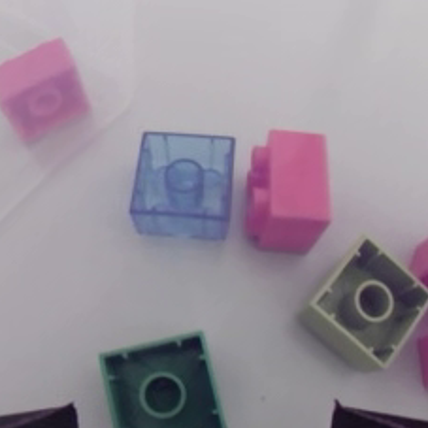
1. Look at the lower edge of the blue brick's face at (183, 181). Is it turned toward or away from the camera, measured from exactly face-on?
Toward.
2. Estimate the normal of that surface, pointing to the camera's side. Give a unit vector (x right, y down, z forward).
(0.05, -0.36, -0.93)
